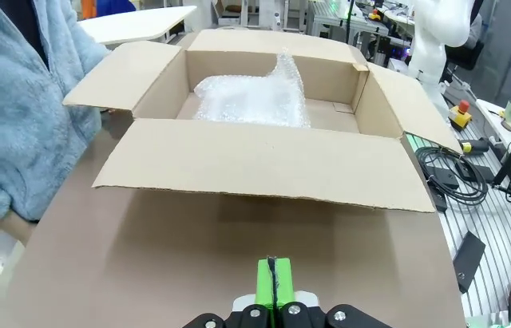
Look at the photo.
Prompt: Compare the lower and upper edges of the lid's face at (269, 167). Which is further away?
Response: upper

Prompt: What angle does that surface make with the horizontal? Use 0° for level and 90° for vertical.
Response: 4 degrees

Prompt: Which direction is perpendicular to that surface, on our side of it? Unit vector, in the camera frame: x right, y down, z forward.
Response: [0.05, -0.79, -0.61]

